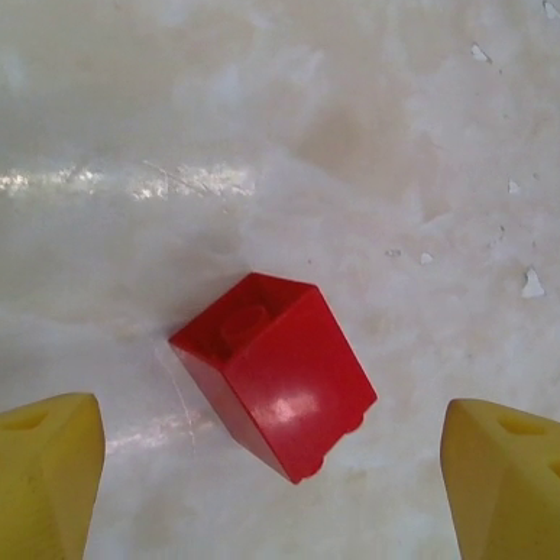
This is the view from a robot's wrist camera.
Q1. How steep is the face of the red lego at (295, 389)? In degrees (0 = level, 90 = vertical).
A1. 0°

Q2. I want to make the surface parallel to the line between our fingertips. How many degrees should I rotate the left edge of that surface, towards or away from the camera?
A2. turn it 31° away from the camera

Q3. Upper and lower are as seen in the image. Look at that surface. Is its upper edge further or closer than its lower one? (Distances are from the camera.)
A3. closer

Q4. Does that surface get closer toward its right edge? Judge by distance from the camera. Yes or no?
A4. no

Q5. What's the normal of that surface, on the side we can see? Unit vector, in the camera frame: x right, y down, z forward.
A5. (0.53, 0.12, -0.84)

